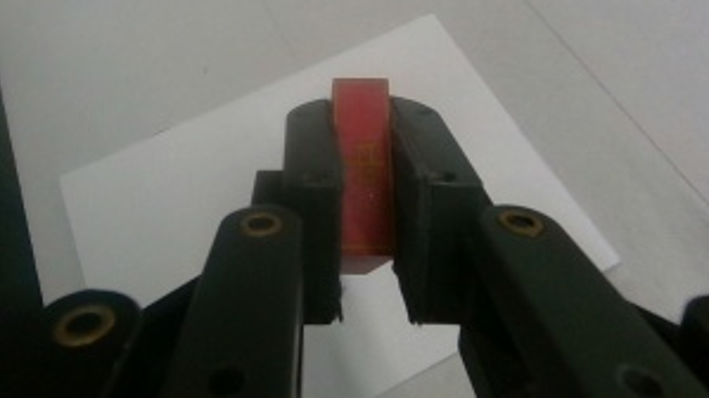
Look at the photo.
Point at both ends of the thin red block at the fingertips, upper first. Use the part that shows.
(363, 78) and (369, 271)
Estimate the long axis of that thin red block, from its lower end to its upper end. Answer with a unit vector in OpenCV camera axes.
(-0.01, -0.96, 0.28)
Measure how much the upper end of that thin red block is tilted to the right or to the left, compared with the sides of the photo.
2 degrees left
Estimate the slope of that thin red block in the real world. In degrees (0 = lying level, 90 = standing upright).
2 degrees
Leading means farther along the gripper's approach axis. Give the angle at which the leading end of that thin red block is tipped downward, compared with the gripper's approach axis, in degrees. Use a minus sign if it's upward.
-46
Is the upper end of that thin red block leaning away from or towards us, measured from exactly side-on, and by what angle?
20 degrees away
